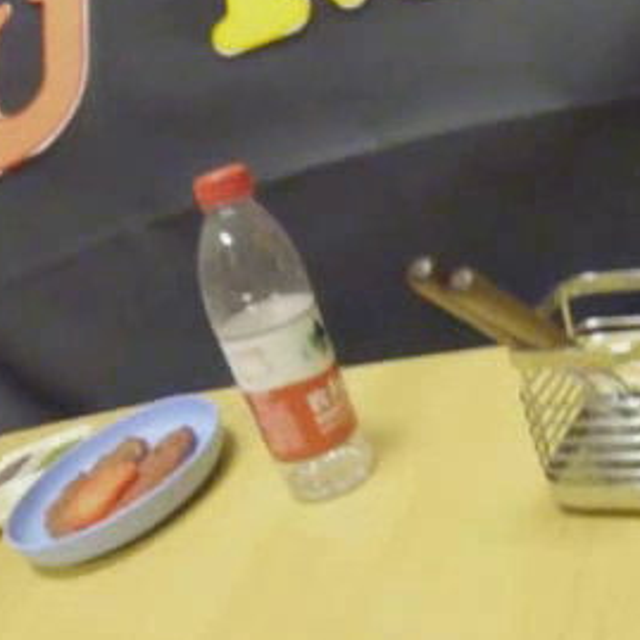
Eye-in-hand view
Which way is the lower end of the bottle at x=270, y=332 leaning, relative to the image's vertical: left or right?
Right.

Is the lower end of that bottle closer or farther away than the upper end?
Farther away.

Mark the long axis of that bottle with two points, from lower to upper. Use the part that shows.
x=340, y=495 and x=217, y=168

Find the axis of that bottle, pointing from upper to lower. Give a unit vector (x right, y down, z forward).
(0.33, 0.92, 0.21)

